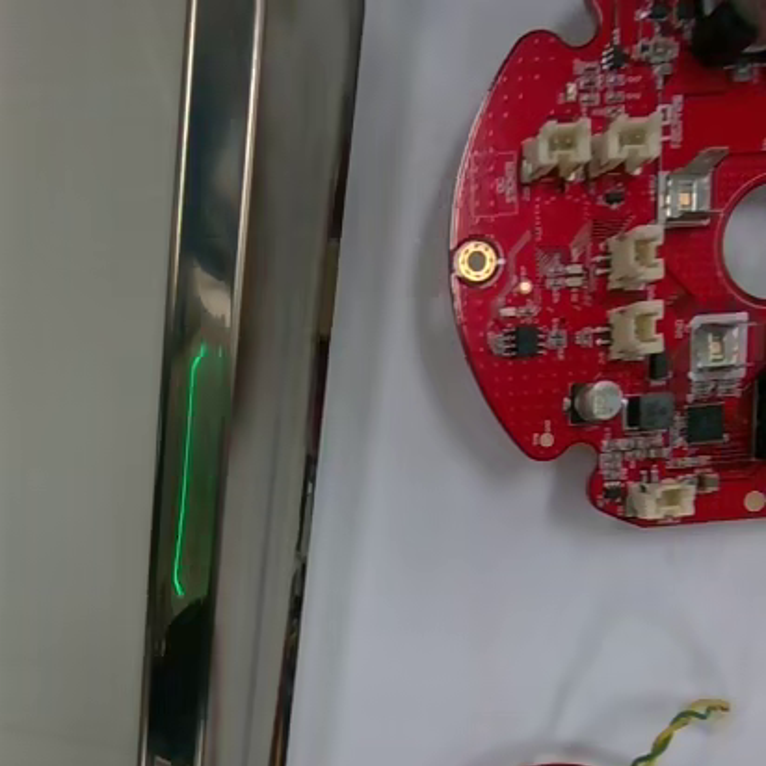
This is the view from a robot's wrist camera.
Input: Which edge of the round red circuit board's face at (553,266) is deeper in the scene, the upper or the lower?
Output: the upper edge
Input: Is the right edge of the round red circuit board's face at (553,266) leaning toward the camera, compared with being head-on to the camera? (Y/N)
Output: N
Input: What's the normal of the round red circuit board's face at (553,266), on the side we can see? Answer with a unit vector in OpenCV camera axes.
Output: [0.14, -0.07, -0.99]
